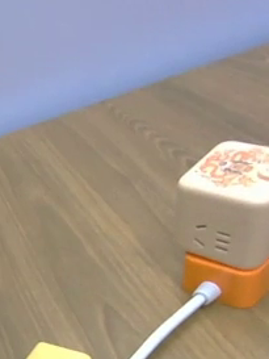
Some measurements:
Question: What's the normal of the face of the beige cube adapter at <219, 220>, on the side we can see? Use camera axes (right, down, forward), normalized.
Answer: [-0.49, 0.46, -0.74]

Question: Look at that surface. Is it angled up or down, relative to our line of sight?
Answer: Down

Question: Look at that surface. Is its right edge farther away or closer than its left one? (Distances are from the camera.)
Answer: Closer

